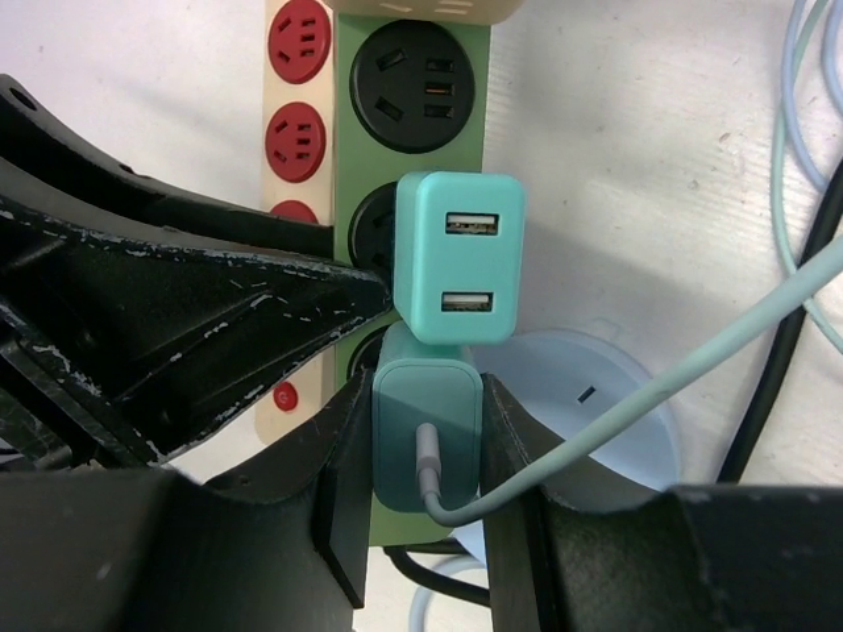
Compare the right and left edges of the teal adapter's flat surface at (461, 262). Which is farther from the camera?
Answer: the right edge
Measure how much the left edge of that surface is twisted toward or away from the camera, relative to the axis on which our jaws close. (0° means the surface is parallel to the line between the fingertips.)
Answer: 7° toward the camera
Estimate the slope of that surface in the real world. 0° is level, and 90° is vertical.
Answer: 35°
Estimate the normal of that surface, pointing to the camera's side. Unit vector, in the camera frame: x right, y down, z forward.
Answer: [0.10, 0.16, -0.98]
